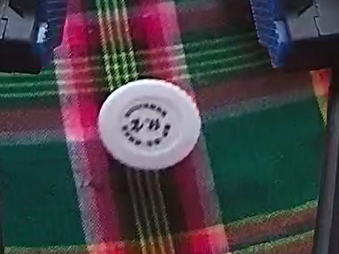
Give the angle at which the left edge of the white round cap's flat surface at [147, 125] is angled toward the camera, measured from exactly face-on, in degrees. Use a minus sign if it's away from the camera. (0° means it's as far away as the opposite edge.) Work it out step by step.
Normal (right, down, forward): (0.11, 0.02, -0.99)
Result: 4

